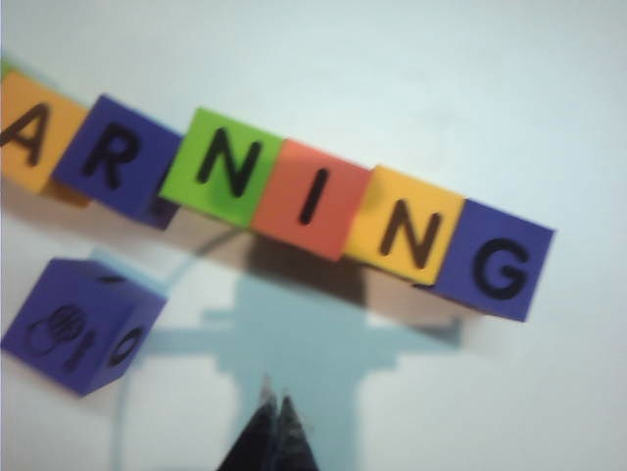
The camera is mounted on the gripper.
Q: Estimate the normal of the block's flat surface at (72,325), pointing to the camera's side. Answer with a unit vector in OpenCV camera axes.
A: (0.05, -0.08, -1.00)
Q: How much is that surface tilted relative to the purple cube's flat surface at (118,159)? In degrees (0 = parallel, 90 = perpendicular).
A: 1°
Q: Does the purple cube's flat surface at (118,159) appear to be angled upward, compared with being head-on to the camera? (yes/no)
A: Yes
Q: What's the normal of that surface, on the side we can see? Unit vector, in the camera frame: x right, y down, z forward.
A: (0.03, -0.07, -1.00)
